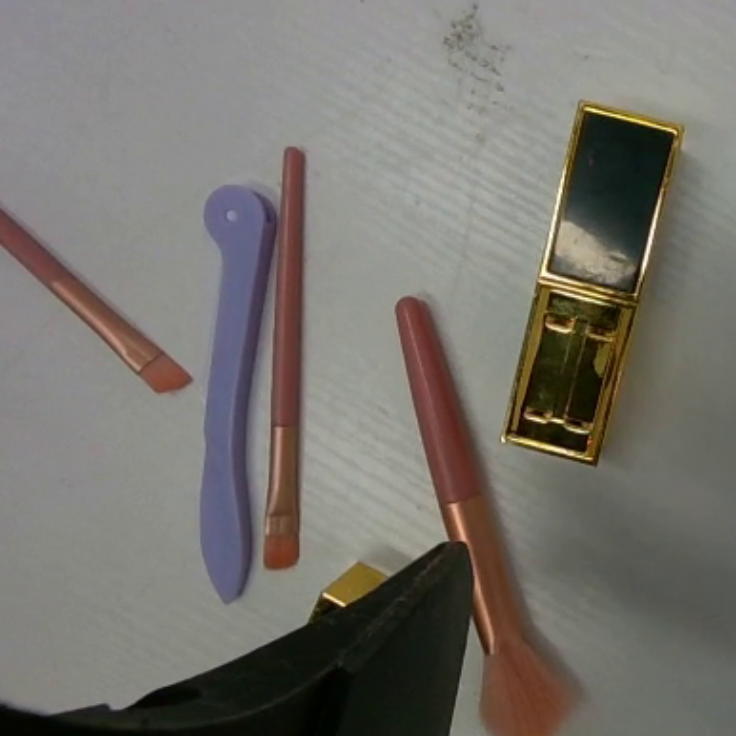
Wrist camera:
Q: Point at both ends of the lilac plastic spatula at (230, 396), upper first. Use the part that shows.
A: (246, 187) and (216, 601)
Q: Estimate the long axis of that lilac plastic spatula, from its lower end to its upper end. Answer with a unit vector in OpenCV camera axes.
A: [0.12, -0.98, -0.15]
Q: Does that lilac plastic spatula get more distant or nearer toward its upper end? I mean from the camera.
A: nearer
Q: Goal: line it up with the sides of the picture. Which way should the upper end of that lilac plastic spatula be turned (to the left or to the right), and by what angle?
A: turn it 4° to the left
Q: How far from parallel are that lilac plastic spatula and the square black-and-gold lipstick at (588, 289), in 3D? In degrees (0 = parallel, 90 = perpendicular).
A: 5°
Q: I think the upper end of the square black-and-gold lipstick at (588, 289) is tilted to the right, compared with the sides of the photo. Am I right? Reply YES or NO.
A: YES
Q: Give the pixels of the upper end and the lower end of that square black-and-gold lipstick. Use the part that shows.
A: (635, 113) and (545, 452)
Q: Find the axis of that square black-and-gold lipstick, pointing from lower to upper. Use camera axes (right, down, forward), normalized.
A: [0.20, -0.96, -0.19]
